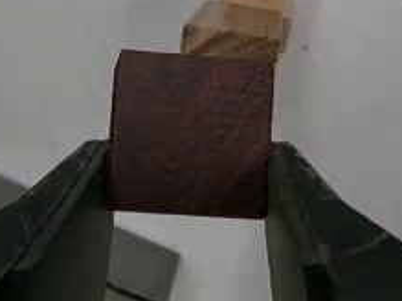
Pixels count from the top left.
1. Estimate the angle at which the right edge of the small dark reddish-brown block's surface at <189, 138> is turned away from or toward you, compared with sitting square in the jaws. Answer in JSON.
{"direction": "away", "degrees": 2}
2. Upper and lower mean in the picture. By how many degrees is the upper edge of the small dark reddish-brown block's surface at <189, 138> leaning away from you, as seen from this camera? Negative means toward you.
-2
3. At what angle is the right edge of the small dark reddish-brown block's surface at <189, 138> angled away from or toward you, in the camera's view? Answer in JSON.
{"direction": "none", "degrees": 0}
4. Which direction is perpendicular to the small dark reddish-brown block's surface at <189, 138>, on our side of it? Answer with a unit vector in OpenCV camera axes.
x=0.01, y=0.05, z=-1.00
